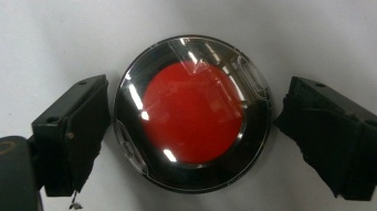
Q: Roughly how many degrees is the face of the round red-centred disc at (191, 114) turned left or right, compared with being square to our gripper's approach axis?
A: Left by 3°
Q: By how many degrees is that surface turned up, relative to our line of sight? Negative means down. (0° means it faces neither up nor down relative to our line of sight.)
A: -6
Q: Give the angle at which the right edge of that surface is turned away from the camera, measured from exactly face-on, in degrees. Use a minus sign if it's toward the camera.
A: 3
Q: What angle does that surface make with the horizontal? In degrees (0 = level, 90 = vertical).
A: 2°
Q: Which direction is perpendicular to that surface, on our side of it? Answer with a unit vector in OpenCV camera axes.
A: (0.03, 0.06, -1.00)
